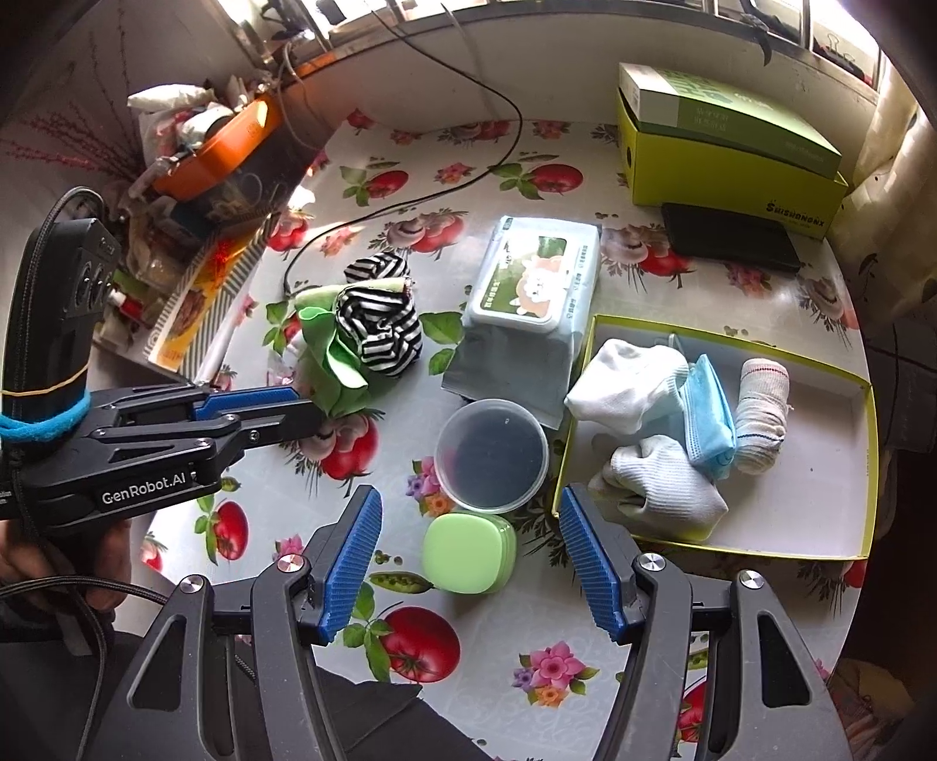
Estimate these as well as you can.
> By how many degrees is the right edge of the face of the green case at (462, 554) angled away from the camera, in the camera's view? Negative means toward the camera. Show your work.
Normal (right, down, forward): [-0.25, -0.41, -0.88]
Result: -15
